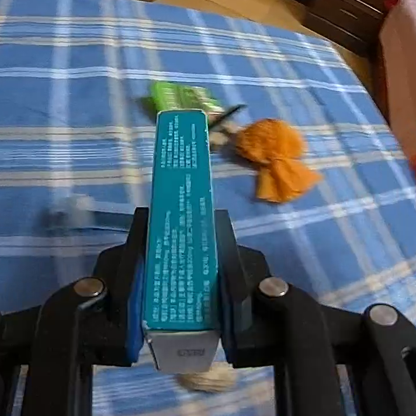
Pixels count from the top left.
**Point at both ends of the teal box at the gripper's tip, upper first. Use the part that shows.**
(180, 109) and (184, 372)

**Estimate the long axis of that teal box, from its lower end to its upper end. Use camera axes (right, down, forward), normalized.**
[-0.06, -0.78, 0.62]

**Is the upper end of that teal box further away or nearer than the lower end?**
Further away.

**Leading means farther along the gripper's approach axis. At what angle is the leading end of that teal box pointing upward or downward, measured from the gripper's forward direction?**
Up by 24°.

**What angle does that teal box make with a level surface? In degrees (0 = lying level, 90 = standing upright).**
7°.

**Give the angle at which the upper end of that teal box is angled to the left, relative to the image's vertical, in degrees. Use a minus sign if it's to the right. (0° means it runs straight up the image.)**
1

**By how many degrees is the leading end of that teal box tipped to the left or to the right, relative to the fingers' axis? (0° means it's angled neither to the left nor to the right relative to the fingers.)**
Left by 1°.

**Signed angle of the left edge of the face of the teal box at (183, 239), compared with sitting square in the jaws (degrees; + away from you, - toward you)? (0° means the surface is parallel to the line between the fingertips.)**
3

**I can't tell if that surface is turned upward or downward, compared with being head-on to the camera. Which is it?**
Up.

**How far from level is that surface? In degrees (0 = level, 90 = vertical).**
19°.

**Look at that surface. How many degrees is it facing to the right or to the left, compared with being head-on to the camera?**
Left by 3°.

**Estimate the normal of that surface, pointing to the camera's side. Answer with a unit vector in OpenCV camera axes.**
[0.00, -0.63, -0.78]

